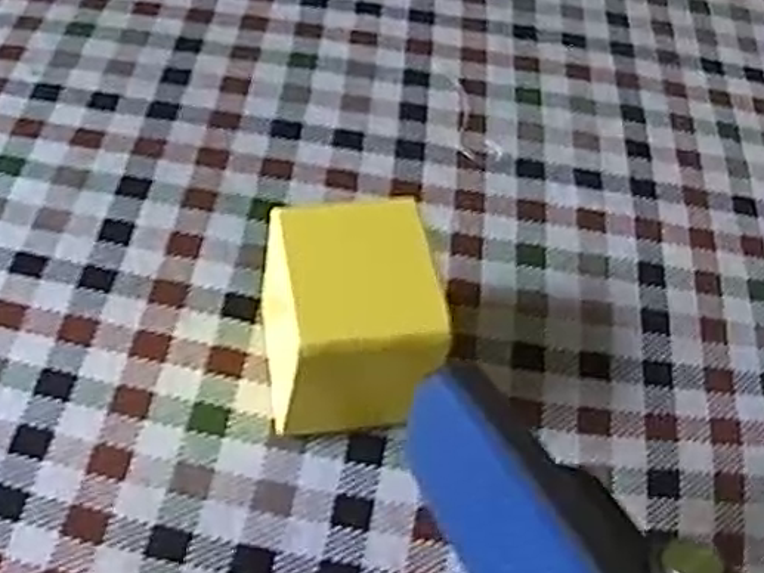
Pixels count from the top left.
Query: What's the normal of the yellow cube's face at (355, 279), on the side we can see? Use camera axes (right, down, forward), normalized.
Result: (0.14, -0.56, -0.82)
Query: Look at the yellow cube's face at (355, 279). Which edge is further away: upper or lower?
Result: Upper
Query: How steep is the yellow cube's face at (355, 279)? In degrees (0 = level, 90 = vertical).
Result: 2°
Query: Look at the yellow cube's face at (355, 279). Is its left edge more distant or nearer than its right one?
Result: Nearer
